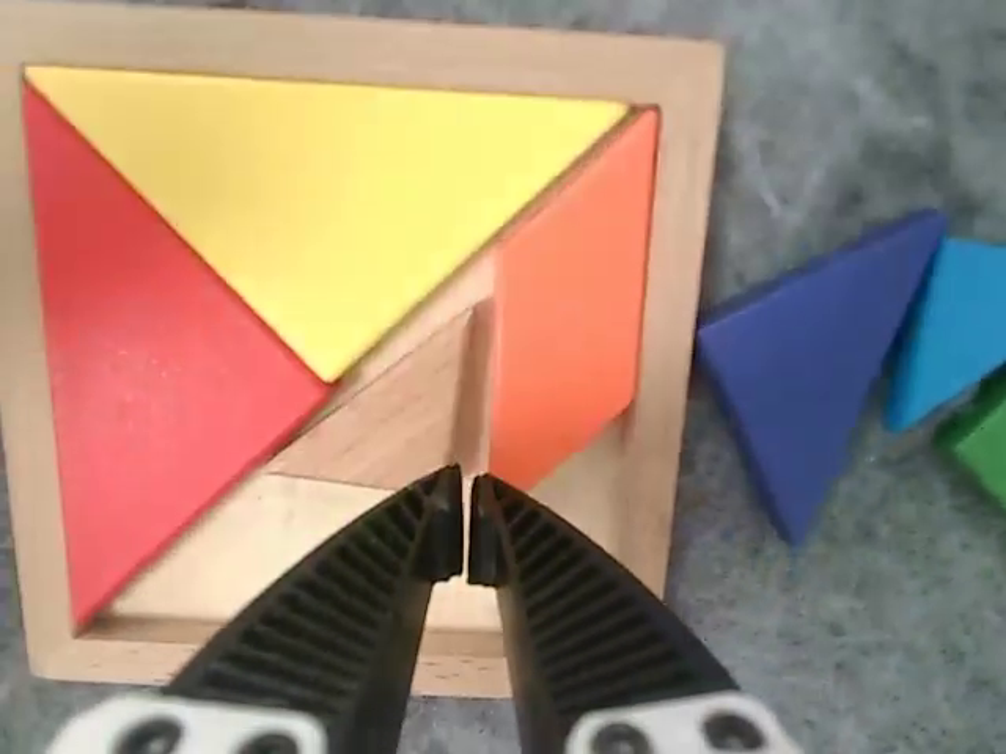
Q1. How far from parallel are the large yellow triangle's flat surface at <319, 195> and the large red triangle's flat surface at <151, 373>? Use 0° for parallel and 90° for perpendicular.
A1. 1 degree.

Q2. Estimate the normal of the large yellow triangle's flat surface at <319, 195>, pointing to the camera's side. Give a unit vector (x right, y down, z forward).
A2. x=0.02, y=0.23, z=-0.97

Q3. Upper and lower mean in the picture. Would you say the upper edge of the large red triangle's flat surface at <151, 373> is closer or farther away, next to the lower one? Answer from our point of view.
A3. Closer.

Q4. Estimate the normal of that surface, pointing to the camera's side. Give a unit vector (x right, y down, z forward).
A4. x=-0.01, y=0.24, z=-0.97

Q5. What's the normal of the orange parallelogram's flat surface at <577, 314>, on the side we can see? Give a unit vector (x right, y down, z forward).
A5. x=0.02, y=0.26, z=-0.96

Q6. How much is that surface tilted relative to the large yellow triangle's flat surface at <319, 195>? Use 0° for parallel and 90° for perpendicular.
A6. 2 degrees.

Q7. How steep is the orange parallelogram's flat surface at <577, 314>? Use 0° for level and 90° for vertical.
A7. 1 degree.

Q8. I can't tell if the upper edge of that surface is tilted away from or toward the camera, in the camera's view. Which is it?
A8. Toward.

